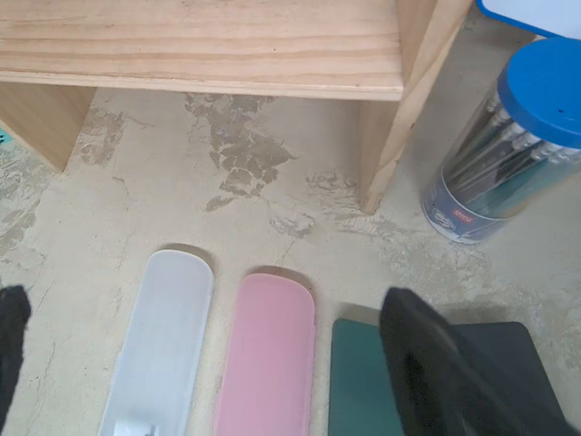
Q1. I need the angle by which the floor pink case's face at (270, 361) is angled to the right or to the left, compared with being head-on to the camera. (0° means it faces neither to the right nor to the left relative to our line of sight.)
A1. left by 3°

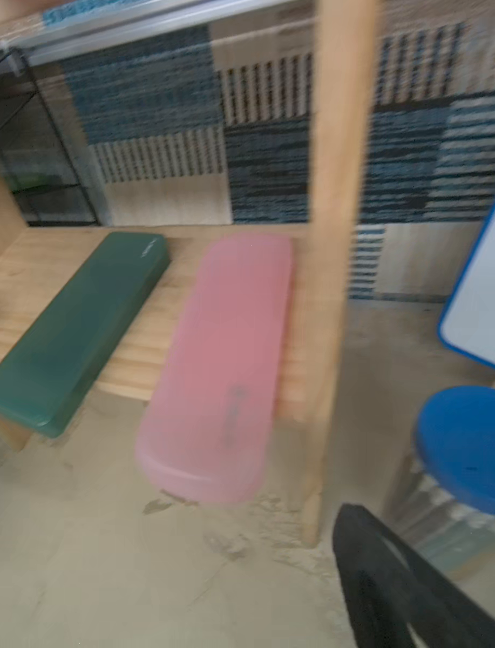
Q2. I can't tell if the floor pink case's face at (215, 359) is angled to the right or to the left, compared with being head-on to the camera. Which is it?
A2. left

